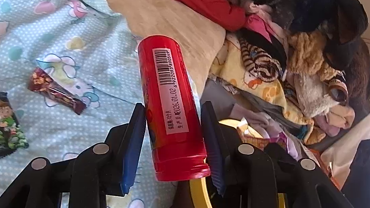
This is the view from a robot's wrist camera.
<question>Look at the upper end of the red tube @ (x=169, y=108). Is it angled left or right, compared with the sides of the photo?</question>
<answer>left</answer>
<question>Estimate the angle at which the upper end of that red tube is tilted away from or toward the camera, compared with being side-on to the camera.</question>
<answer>24° away</answer>
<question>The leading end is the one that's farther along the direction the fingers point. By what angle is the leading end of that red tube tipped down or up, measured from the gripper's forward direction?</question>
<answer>40° up</answer>
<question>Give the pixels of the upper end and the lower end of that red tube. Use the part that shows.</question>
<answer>(x=155, y=35) and (x=183, y=181)</answer>
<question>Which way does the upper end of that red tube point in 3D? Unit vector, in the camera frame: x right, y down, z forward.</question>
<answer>(-0.21, -0.91, 0.36)</answer>
